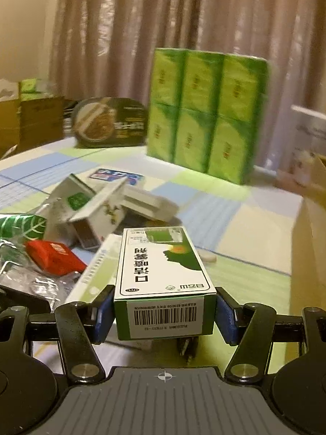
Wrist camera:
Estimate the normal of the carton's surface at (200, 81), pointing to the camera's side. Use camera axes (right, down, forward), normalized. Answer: (-0.55, 0.37, -0.75)
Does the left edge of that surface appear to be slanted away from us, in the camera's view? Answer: yes
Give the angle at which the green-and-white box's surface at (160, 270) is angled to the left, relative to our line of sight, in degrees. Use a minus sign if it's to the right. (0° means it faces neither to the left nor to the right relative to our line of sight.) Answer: 1
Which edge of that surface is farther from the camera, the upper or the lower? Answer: the upper edge
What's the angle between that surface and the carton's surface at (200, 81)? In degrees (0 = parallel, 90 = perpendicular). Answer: 87°
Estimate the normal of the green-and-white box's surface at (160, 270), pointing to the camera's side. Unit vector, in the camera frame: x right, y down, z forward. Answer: (0.00, -0.92, -0.39)
